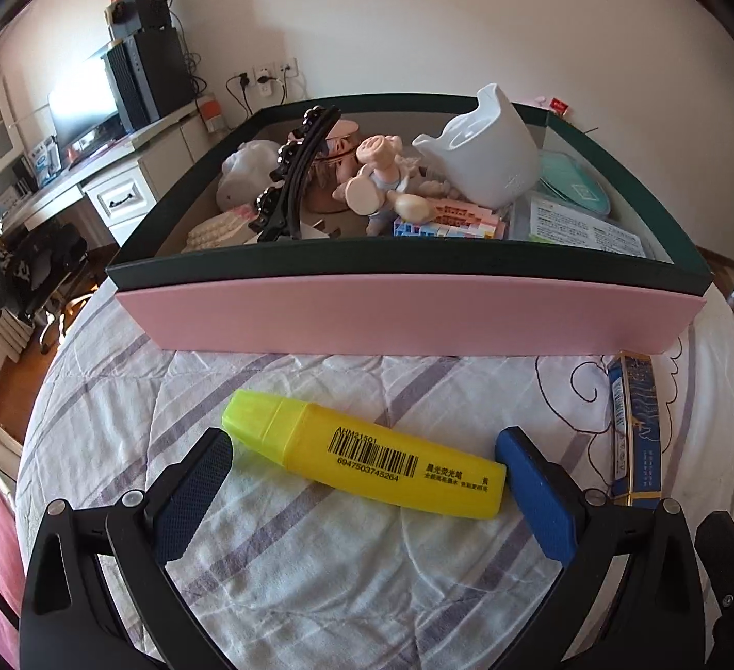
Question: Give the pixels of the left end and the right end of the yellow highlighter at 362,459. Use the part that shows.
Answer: 226,405 and 502,497

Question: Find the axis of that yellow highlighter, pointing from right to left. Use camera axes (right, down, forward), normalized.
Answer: x=-0.94, y=-0.27, z=0.19

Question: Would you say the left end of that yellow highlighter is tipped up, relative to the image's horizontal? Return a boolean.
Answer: true

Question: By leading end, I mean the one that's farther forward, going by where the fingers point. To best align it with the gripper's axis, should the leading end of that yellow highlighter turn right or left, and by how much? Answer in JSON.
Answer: {"turn": "right", "degrees": 73}

